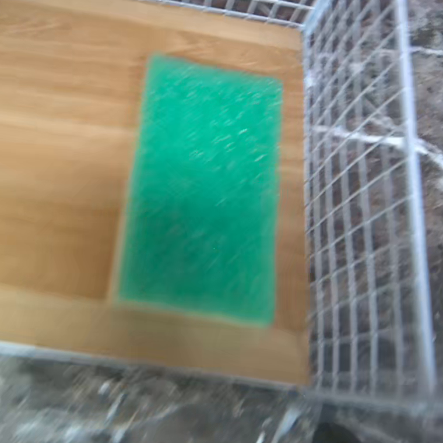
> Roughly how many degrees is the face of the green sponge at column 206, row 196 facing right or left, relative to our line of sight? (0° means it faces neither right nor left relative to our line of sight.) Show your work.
Normal (right, down, forward): x=0.26, y=-0.34, z=-0.90
Result: right by 14 deg
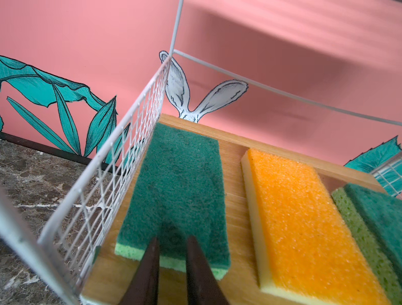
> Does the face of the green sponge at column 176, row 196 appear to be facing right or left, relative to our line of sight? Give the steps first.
Normal (right, down, forward): x=0.29, y=-0.69, z=-0.66
Result: right
